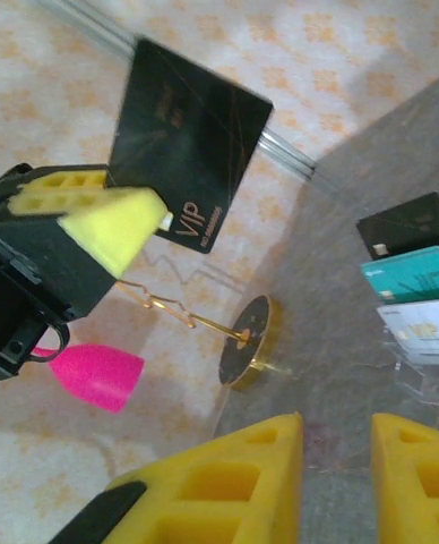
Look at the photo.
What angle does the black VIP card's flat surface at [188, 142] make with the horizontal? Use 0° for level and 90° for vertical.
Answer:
86°
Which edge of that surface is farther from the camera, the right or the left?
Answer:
The left edge
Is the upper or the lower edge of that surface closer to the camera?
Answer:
The upper edge
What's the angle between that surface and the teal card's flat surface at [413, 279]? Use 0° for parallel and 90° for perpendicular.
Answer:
39°
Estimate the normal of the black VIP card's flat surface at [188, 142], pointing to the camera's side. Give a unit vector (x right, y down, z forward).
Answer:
(-0.21, 0.65, -0.73)
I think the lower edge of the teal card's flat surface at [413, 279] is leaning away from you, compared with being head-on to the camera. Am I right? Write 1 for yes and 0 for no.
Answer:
1
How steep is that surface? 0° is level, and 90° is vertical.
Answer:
62°
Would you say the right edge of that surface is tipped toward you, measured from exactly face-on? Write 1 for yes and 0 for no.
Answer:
1
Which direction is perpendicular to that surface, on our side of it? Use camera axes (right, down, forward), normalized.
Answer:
(-0.75, 0.57, -0.34)
